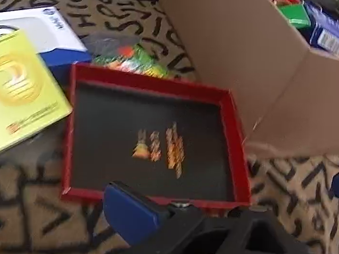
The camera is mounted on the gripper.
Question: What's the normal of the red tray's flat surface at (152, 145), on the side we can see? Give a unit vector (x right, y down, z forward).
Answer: x=0.41, y=-0.52, z=-0.75

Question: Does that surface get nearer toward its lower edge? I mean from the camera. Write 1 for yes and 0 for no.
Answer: 1

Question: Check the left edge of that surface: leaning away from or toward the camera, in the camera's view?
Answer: Toward

